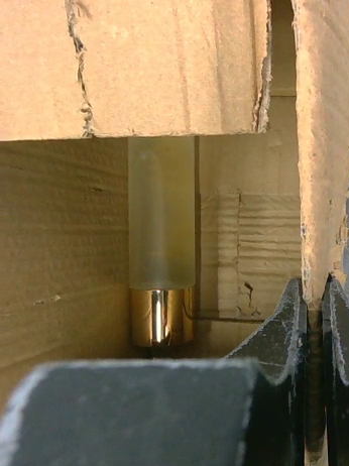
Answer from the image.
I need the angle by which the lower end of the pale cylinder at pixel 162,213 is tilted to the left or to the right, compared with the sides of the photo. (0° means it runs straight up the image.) Right by 2°.
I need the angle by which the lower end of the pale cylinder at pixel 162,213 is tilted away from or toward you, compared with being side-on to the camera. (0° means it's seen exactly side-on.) 0°.
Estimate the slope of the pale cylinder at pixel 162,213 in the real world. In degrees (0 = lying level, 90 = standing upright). 3°.
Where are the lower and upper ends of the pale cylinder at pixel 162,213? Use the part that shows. 165,289 and 159,135
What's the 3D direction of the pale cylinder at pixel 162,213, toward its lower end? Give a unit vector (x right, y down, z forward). x=0.03, y=1.00, z=0.05
